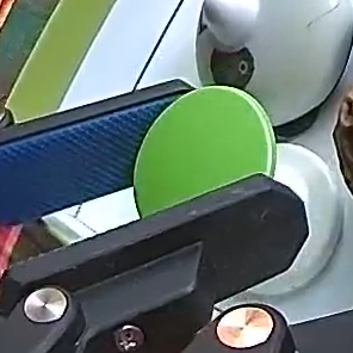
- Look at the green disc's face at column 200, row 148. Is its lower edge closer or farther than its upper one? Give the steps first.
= Normal (right, down, forward): x=-0.61, y=-0.30, z=-0.74
Result: closer
